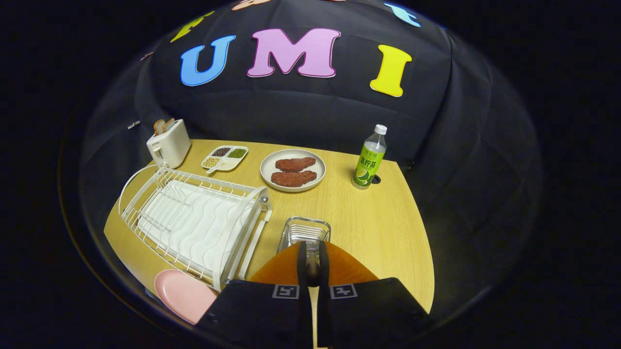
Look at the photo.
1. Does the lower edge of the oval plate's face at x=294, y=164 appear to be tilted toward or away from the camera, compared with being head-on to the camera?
toward
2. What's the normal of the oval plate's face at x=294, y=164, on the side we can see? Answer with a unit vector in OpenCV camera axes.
[0.03, -0.75, -0.66]
